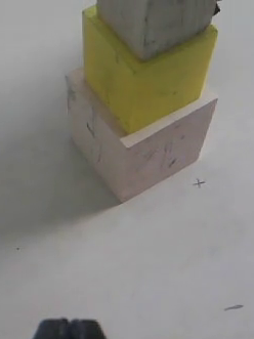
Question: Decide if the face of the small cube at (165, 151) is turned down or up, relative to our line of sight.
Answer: down

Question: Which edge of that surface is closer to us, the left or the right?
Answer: the left edge

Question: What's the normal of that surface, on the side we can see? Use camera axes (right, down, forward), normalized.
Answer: x=0.56, y=0.71, z=-0.42

